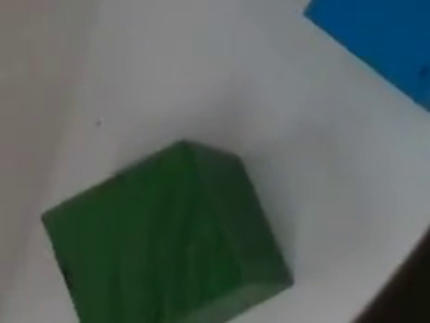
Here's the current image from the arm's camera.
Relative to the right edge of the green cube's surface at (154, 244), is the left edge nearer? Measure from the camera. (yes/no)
No
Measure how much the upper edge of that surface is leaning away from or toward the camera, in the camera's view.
Away by 5 deg
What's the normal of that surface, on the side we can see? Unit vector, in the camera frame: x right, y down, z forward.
(-0.34, -0.14, -0.93)
